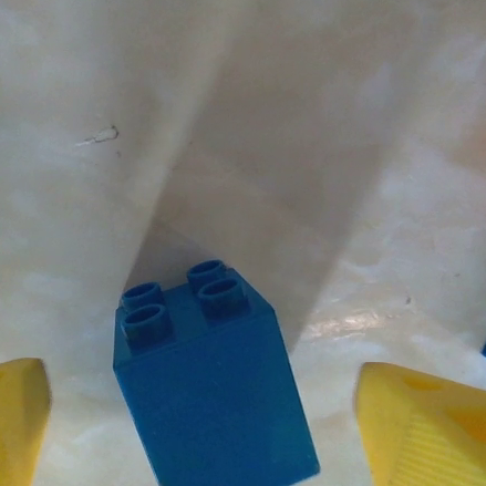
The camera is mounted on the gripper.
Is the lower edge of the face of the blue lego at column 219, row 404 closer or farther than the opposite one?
Farther

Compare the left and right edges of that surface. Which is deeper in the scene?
Right

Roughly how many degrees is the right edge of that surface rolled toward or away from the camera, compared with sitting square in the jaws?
Away by 8 deg

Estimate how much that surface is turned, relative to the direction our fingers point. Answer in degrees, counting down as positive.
-19

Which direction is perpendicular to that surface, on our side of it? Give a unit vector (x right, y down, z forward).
[0.24, 0.16, -0.96]

